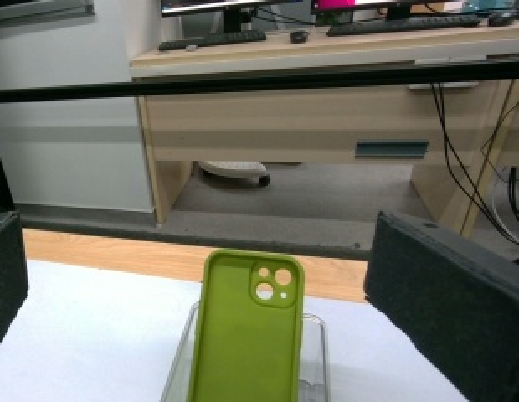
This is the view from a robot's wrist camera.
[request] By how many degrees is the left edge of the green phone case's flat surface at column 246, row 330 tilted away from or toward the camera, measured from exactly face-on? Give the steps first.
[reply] Normal (right, down, forward): (-0.01, -0.36, -0.93)
Result: 2° away from the camera
